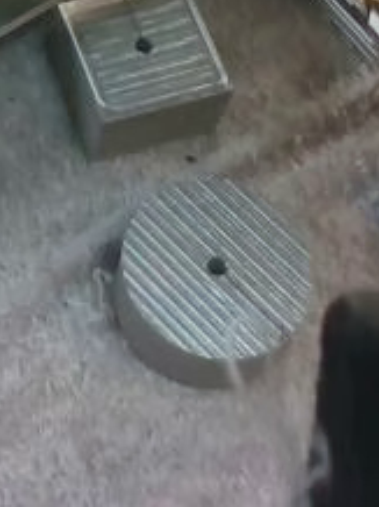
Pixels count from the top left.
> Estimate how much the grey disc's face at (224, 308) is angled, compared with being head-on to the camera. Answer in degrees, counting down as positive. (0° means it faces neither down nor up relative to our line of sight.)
-16
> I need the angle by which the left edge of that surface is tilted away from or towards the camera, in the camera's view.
Towards by 10 degrees
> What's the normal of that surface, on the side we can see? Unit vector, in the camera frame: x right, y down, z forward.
[0.14, -0.31, -0.94]
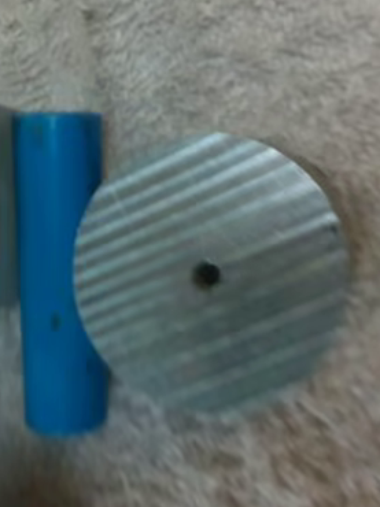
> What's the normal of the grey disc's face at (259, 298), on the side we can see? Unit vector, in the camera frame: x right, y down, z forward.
[-0.22, 0.09, -0.97]
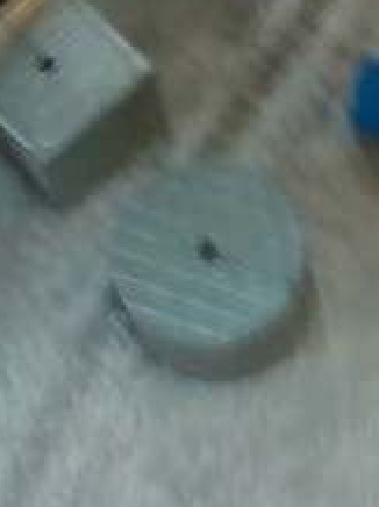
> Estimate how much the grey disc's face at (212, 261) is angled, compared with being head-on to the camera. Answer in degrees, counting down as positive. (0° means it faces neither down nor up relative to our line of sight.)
-22
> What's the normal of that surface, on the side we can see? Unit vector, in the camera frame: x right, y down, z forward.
[-0.16, -0.38, -0.91]
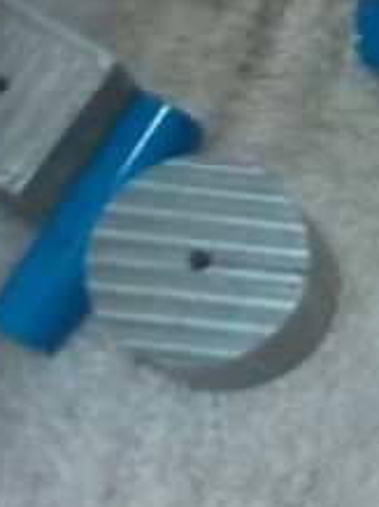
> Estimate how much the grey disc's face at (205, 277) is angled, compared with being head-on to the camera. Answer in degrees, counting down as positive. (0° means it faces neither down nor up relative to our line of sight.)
-14
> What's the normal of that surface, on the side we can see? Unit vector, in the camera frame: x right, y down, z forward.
[-0.29, -0.25, -0.92]
